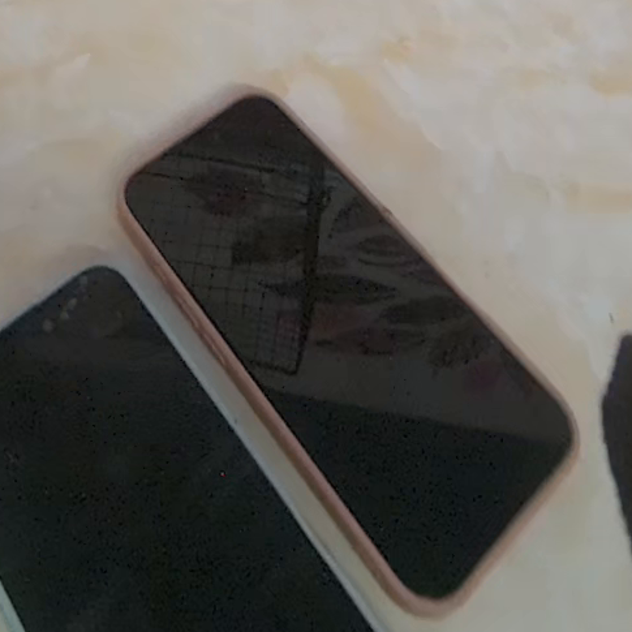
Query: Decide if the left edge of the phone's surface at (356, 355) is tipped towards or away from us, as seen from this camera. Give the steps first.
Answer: Normal (right, down, forward): x=0.13, y=-0.41, z=-0.90
Result: towards
